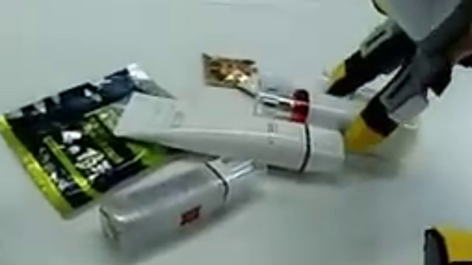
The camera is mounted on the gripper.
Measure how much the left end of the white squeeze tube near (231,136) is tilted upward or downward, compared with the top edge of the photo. upward by 10°
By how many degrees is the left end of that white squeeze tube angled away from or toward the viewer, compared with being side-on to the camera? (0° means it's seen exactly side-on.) 0°
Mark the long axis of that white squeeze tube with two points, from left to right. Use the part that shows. (119,113) and (344,154)
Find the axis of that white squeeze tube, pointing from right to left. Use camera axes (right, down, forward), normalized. (-0.98, -0.18, -0.02)
